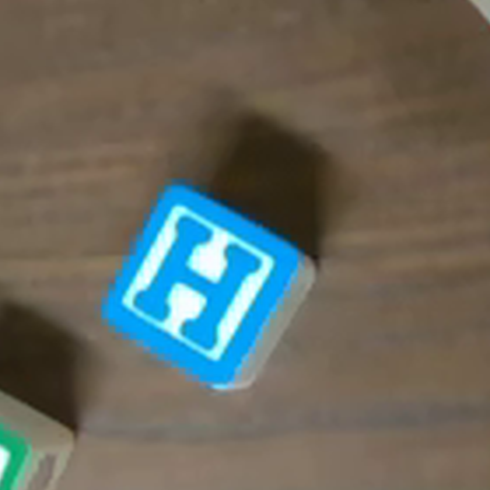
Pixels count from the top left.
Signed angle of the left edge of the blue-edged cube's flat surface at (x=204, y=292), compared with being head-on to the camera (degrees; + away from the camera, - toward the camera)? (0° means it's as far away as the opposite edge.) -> 12
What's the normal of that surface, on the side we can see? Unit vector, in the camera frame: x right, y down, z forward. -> (-0.17, -0.10, -0.98)
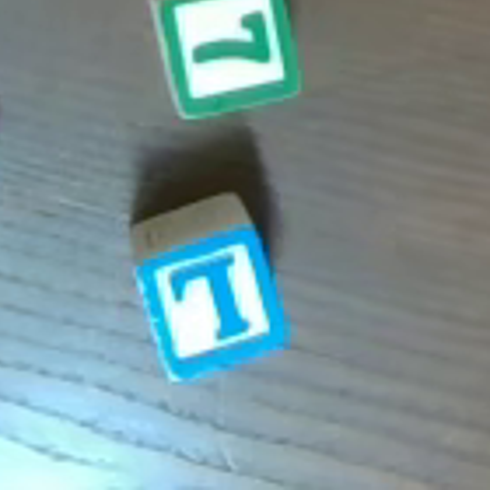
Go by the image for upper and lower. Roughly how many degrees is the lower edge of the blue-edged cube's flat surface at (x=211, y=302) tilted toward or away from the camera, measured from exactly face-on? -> Away by 21 degrees
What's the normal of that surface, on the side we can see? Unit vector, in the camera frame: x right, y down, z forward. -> (0.11, 0.31, -0.94)
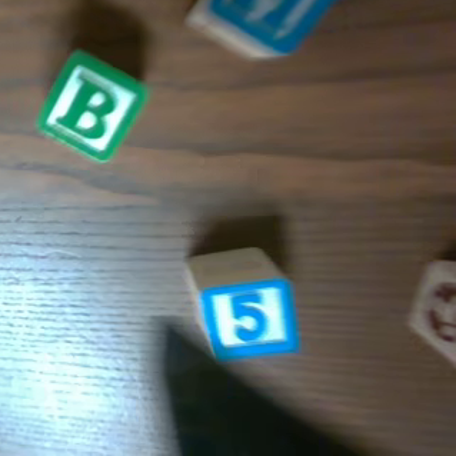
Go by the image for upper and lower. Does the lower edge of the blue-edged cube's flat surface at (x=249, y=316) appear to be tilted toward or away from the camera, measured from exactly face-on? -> Away
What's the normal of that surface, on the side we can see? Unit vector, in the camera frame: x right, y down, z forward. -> (0.24, 0.34, -0.91)
